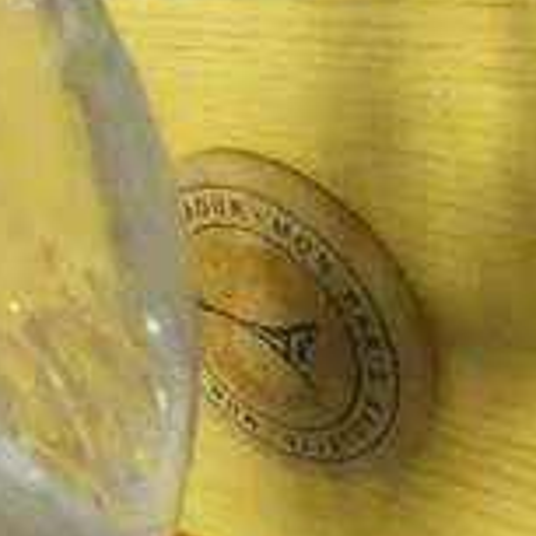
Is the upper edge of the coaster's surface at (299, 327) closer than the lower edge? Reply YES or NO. YES
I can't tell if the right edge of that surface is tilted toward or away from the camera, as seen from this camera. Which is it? Toward
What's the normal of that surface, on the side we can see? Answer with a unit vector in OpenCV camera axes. x=-0.68, y=0.39, z=-0.62
